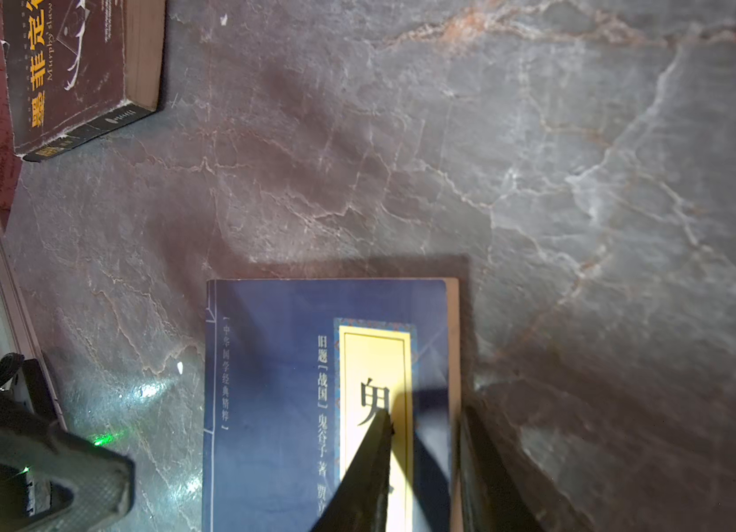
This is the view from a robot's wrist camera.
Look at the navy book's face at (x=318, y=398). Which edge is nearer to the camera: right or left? Right
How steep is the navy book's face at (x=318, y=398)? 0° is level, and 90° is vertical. 1°
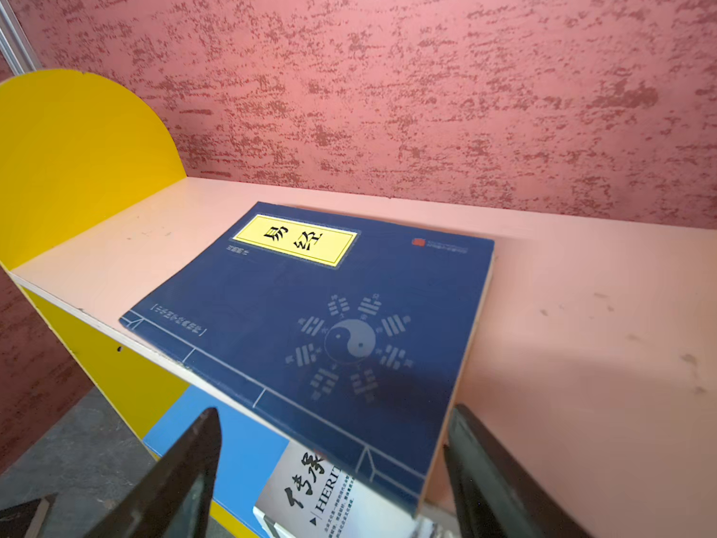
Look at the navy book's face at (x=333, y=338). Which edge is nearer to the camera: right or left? Right
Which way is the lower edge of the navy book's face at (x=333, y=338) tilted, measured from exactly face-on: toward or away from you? Toward
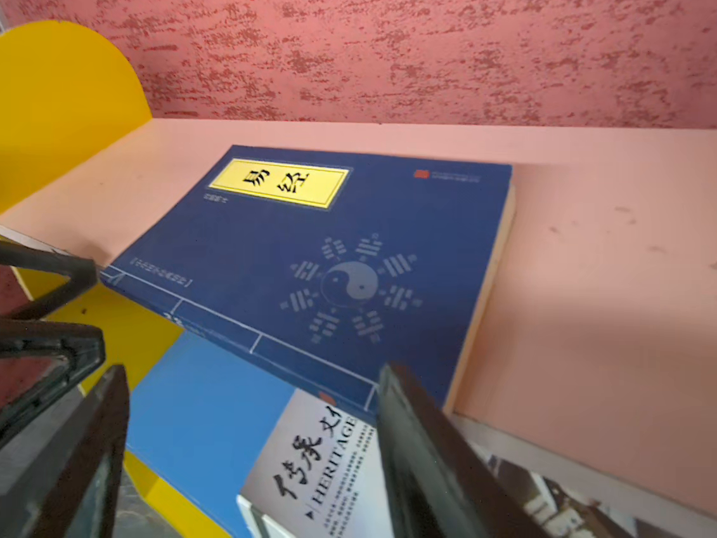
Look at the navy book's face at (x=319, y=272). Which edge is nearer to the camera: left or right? Right
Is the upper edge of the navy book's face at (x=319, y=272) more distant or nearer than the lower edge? More distant
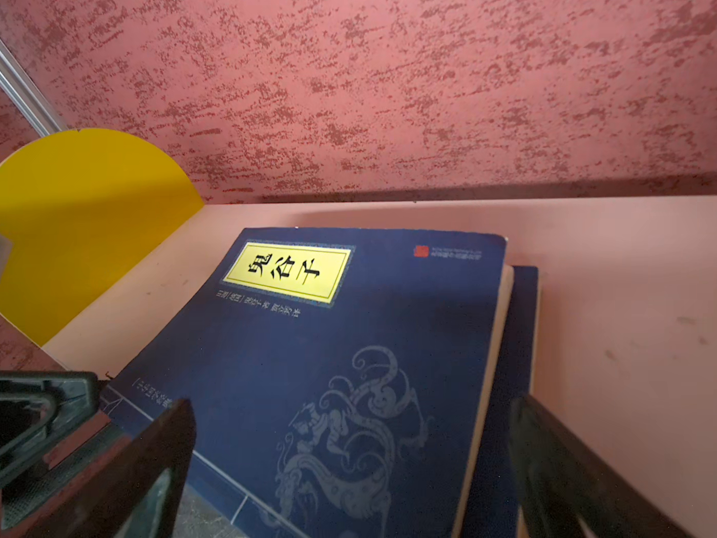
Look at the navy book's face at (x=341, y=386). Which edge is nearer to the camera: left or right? Right
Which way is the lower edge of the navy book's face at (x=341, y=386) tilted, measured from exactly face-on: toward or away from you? Toward
